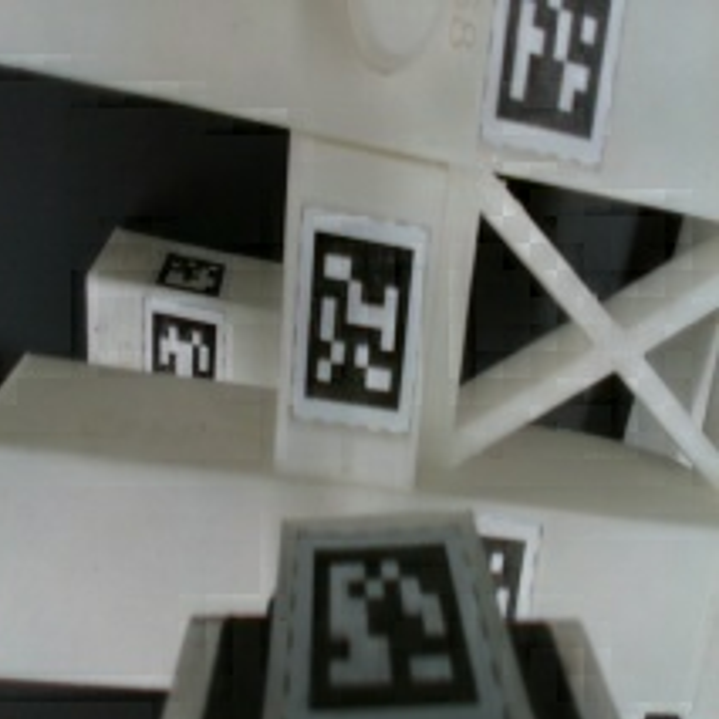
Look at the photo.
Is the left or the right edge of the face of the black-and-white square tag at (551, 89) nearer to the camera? The left edge.
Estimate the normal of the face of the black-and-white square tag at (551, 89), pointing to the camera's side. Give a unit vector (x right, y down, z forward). [0.14, 0.32, -0.94]
